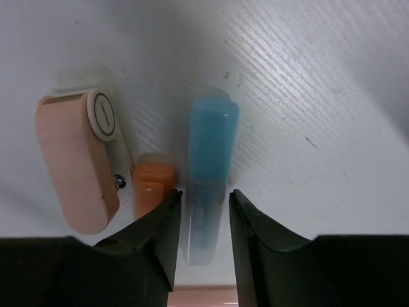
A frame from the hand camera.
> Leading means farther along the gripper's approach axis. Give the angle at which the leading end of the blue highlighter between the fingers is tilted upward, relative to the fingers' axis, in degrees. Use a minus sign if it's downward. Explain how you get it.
Ends: upper (216, 97); lower (195, 265)
Axis, lower to upper (right, down, forward): (0.09, -0.85, -0.52)
Fingers: (0.00, -0.74, 0.67)
Result: 73
